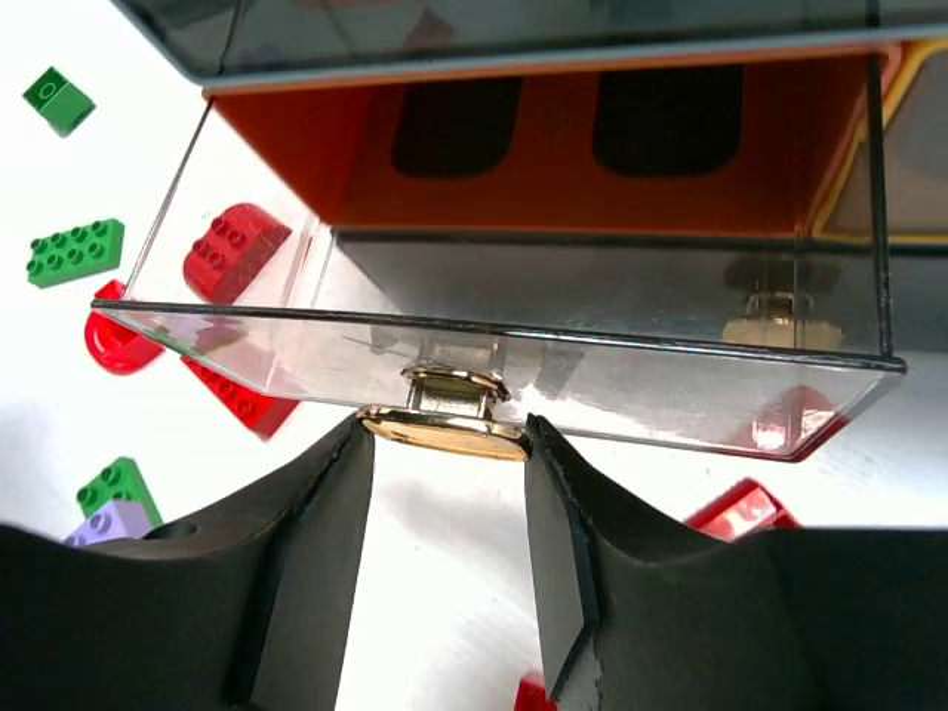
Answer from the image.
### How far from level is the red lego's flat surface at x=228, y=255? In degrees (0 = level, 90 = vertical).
88 degrees

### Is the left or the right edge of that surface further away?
The right edge

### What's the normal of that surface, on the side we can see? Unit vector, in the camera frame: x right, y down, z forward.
[0.97, 0.03, -0.25]

